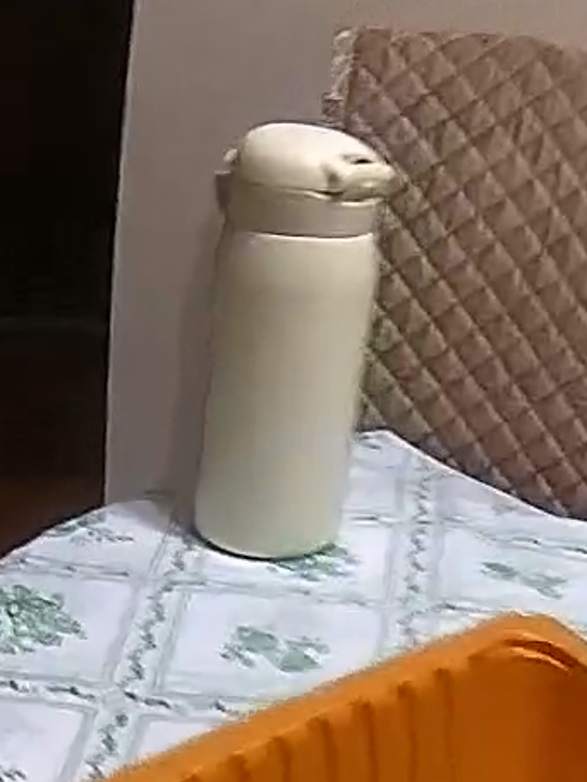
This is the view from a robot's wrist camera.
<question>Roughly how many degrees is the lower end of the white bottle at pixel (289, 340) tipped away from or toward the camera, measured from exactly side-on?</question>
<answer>19° away</answer>
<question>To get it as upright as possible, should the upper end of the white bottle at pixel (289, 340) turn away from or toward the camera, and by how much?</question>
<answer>turn it 1° toward the camera</answer>
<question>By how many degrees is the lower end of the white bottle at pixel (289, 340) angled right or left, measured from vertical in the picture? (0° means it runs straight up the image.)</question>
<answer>6° left</answer>
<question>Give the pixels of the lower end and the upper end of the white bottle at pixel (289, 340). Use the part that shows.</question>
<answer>(269, 558) and (314, 124)</answer>
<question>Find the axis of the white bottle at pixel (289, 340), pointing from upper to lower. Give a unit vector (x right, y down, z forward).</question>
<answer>x=-0.08, y=0.93, z=0.35</answer>
